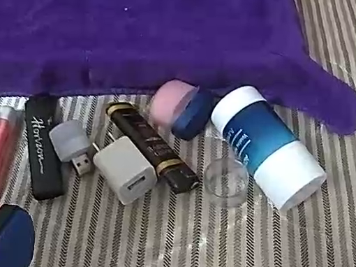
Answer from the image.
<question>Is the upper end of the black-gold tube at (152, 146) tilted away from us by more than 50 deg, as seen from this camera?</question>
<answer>No.</answer>
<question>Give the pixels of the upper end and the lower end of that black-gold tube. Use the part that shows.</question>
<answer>(112, 101) and (193, 190)</answer>
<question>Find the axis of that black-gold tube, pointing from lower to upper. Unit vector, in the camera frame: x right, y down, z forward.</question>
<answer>x=-0.63, y=-0.64, z=0.44</answer>
